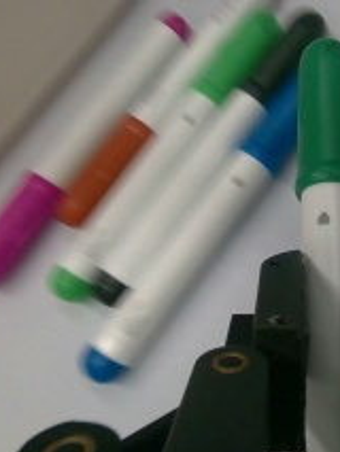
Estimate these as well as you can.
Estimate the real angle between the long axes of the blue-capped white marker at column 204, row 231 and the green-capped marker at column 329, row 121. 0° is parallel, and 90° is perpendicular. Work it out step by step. Ends: upper column 311, row 90; lower column 92, row 379
Axis, lower to upper (right, down, forward): (0.60, -0.79, 0.09)
Other ends: upper column 329, row 38; lower column 329, row 197
Other axis, lower to upper: (0.12, -0.93, 0.35)
Result: 33 degrees
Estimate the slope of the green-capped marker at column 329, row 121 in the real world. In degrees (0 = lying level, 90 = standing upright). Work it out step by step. Ends: upper column 329, row 38; lower column 329, row 197
Axis, lower to upper (right, down, forward): (0.12, -0.93, 0.35)
Up: (-0.40, -0.39, -0.83)
Result: 2 degrees
